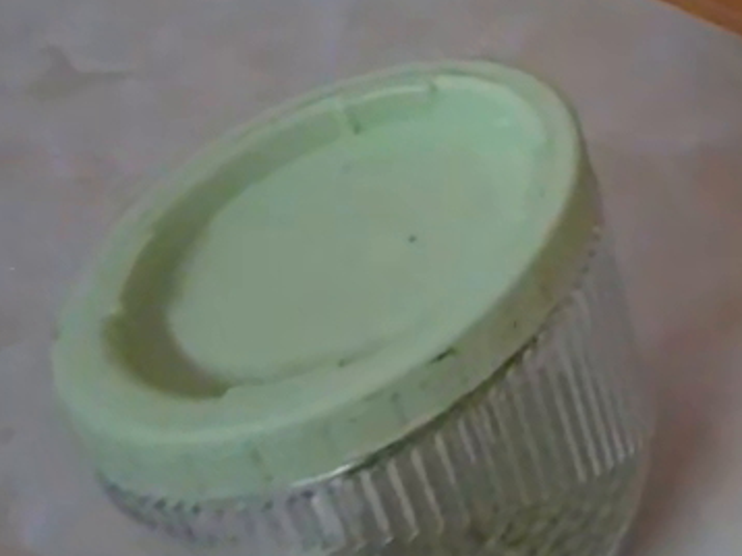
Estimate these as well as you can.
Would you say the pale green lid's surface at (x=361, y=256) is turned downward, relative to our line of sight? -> nope
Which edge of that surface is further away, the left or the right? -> left
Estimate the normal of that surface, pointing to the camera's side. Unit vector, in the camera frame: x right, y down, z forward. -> (-0.42, -0.54, -0.73)
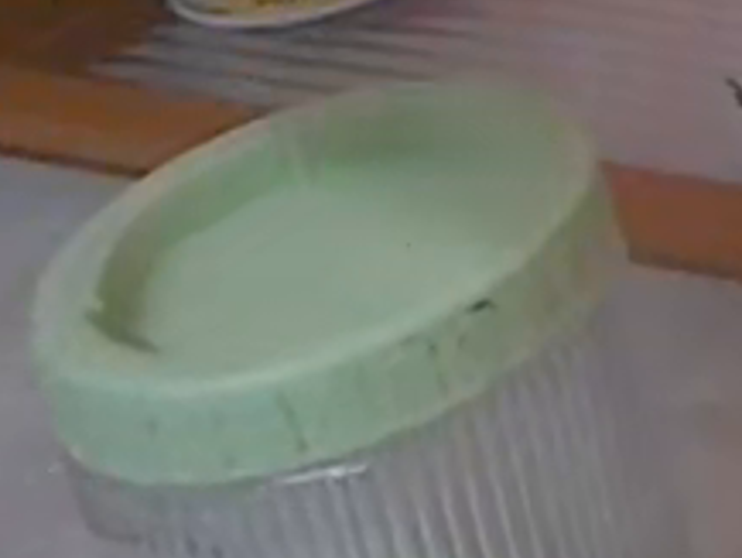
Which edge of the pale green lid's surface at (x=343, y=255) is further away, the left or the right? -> left
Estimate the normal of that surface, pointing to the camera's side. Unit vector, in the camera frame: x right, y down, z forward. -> (-0.37, -0.75, -0.55)
